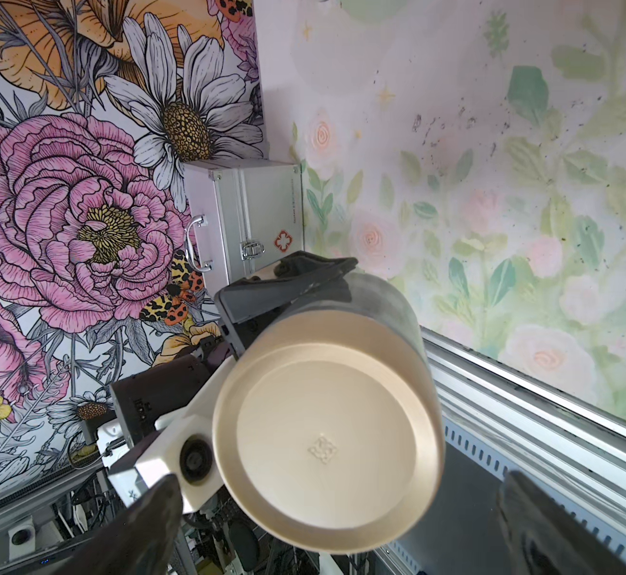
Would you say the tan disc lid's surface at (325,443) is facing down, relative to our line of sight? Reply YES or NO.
YES
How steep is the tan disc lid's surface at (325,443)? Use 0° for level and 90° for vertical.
38 deg
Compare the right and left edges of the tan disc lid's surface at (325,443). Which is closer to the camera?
right
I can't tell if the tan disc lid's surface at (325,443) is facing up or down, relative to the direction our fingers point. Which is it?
up
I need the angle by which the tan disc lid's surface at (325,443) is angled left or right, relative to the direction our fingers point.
11 deg left
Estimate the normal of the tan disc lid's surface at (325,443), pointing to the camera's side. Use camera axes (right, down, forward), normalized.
[-0.28, 0.22, -0.94]
